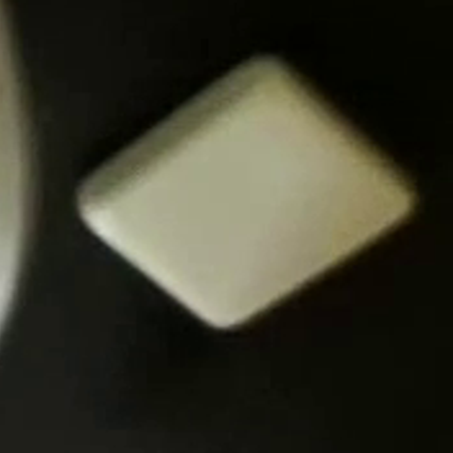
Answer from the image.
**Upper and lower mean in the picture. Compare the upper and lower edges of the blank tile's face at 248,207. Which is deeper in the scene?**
Lower.

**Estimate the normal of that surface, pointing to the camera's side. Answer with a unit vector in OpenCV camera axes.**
(0.18, 0.60, -0.78)

